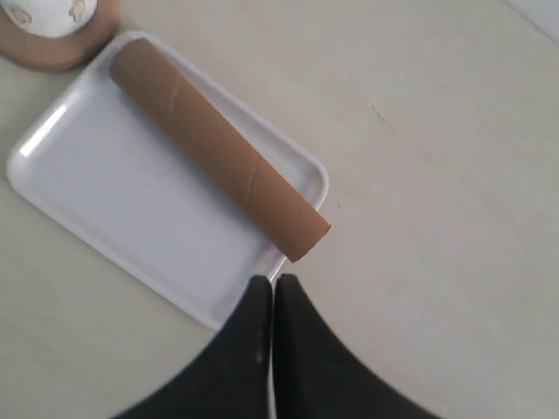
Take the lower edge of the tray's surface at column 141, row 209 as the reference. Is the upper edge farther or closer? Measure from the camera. farther
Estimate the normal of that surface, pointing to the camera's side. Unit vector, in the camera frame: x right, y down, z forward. [0.20, -0.14, -0.97]
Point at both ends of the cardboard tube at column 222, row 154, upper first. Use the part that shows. column 120, row 50 and column 312, row 247
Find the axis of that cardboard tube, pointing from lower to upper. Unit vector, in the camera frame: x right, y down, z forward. [-0.70, -0.72, 0.00]
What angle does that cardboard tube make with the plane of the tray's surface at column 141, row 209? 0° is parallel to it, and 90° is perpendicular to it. 2 degrees
